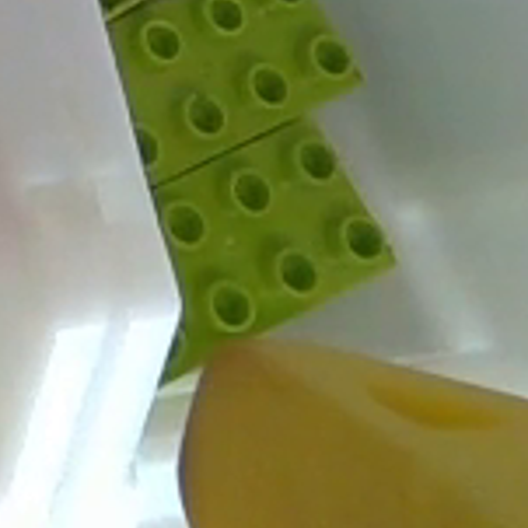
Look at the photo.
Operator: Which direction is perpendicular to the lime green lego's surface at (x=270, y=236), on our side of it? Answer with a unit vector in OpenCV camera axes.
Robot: (0.56, -0.15, -0.81)
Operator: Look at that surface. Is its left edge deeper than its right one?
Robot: No
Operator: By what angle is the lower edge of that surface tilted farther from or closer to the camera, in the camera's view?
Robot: Closer by 12 deg
